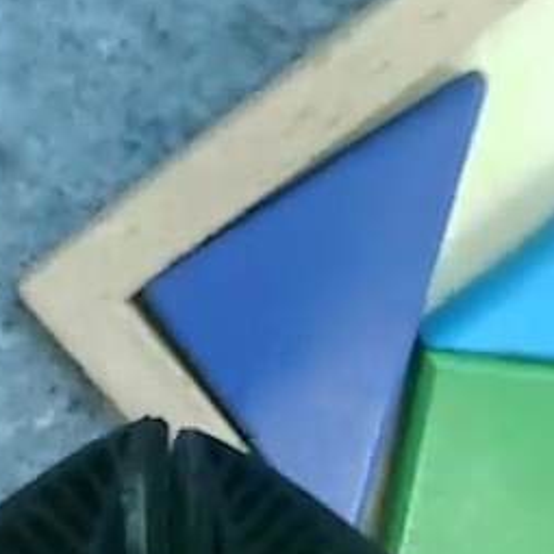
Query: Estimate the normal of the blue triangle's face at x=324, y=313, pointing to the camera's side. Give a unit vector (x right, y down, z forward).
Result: x=0.01, y=0.34, z=-0.94
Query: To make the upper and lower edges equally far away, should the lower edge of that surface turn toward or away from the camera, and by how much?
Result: turn it toward the camera by 22 degrees
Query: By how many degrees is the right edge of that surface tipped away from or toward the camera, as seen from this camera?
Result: away from the camera by 4 degrees
